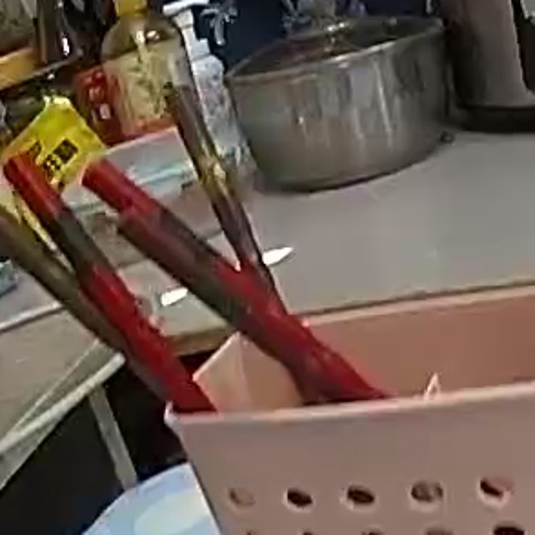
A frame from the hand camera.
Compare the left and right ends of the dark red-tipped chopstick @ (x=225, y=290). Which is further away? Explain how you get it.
Ends: right (x=369, y=411); left (x=82, y=170)
Axis, left to right (right, down, forward): (0.73, 0.64, 0.26)
Result: The right end
